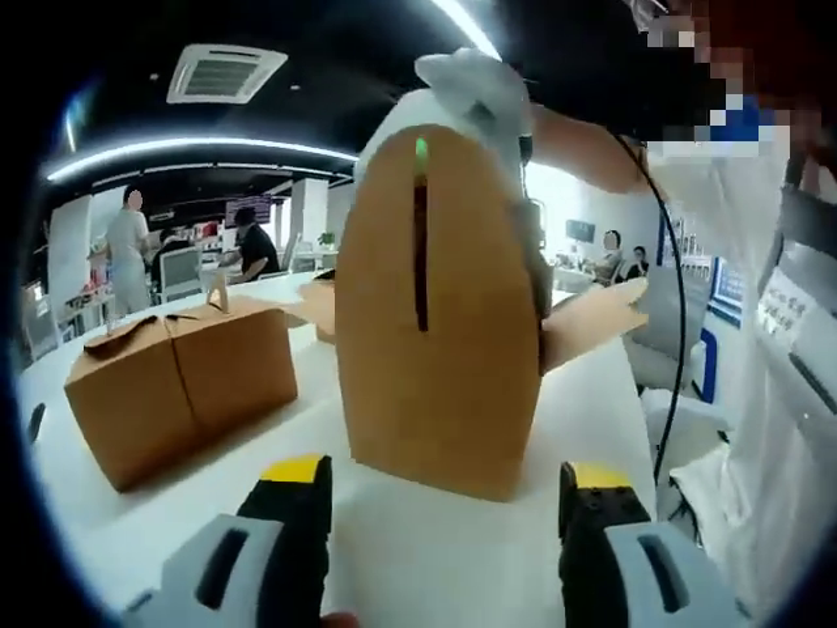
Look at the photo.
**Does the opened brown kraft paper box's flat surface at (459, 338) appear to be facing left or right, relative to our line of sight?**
left

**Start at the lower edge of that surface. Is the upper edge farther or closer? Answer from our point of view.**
closer

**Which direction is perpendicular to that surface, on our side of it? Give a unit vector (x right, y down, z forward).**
[-0.37, 0.24, -0.90]

